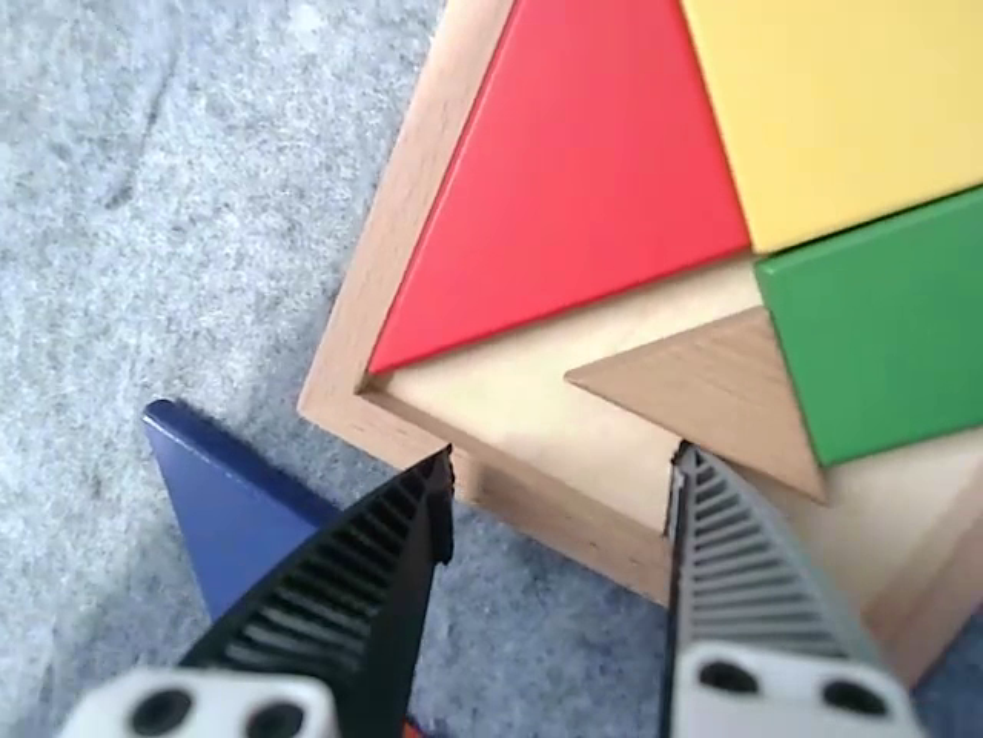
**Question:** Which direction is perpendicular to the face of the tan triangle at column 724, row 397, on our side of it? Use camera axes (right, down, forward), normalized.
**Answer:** [-0.20, 0.25, -0.95]

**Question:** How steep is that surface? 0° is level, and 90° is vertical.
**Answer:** 1°.

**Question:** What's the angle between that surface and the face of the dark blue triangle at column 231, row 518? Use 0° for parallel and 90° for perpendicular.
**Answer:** 1°.

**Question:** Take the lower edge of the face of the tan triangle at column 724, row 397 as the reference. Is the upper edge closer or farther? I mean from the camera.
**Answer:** Closer.

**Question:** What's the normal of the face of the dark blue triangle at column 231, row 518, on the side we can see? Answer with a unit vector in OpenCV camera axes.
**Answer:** [-0.20, 0.24, -0.95]

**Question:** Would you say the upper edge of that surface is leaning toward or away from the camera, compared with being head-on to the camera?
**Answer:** Toward.

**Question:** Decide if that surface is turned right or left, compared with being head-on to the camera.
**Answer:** Left.

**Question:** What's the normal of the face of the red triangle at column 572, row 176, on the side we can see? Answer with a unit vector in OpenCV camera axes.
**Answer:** [-0.21, 0.24, -0.95]

